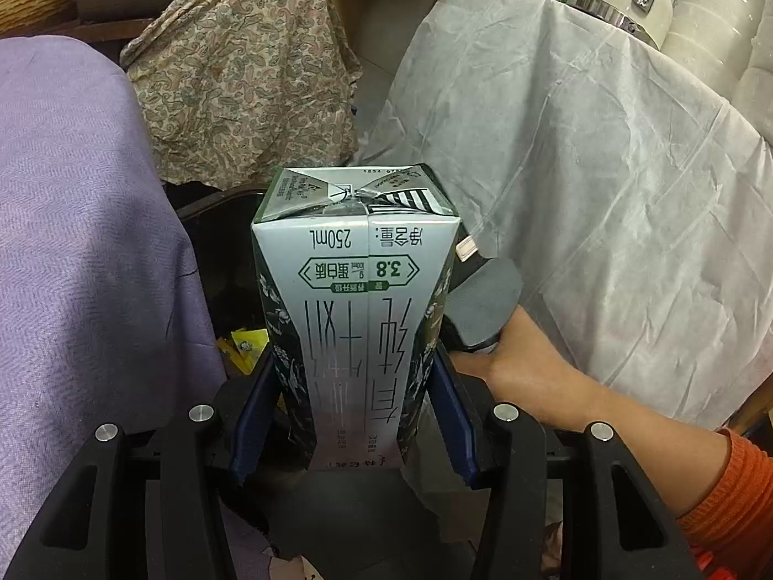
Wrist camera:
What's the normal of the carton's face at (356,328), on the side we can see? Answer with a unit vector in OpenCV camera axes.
x=0.12, y=0.51, z=-0.85
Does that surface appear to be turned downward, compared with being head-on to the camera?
yes
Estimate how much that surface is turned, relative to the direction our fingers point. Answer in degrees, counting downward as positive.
11
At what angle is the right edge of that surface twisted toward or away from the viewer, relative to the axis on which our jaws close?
away by 2°
